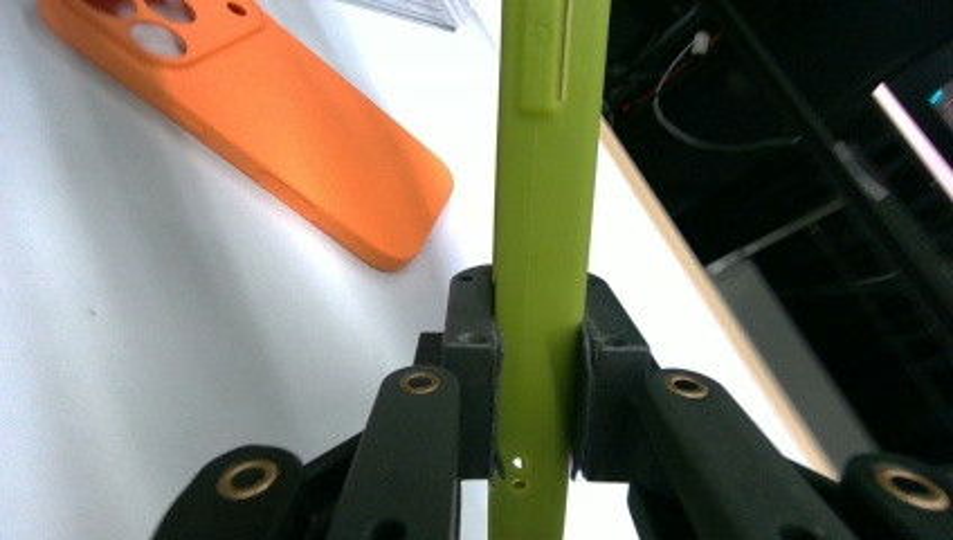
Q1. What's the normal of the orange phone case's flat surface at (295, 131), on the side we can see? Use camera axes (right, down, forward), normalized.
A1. x=0.60, y=-0.47, z=-0.65

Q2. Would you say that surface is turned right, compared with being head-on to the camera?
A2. Yep

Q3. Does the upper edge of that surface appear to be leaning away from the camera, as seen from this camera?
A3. Yep

